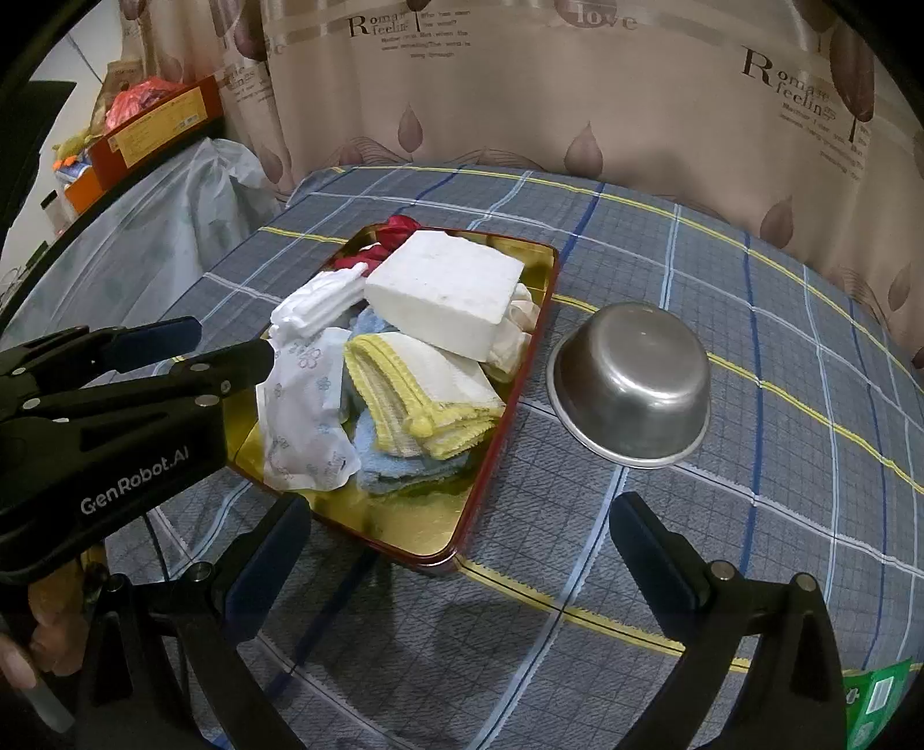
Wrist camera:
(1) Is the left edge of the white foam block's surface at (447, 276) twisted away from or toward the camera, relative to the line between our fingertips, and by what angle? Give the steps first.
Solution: Normal (right, down, forward): [0.15, -0.63, -0.76]
Line between the fingertips: [1.00, 0.00, 0.01]
Result: 8 degrees toward the camera
